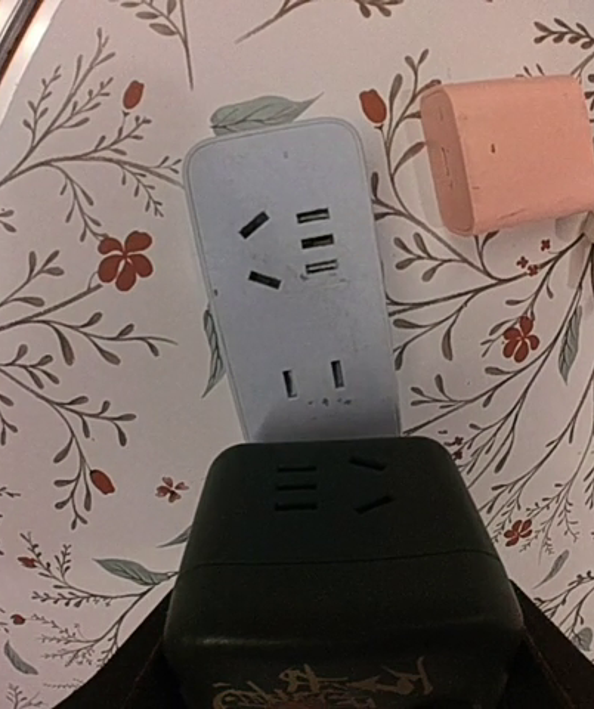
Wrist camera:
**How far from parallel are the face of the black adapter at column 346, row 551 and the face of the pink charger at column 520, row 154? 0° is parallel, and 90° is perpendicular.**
89 degrees

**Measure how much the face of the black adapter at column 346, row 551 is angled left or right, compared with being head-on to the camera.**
3 degrees left

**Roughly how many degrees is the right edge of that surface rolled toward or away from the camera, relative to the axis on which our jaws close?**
1 degree toward the camera

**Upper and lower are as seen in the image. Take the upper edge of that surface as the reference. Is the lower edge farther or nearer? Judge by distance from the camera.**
nearer

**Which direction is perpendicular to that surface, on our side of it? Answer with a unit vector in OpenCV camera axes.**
[-0.07, -0.93, -0.37]

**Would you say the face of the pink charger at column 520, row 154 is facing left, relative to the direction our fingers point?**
no

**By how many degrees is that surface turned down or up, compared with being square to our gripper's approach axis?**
5 degrees up

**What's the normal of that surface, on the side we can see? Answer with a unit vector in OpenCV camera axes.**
[0.07, 0.34, -0.94]

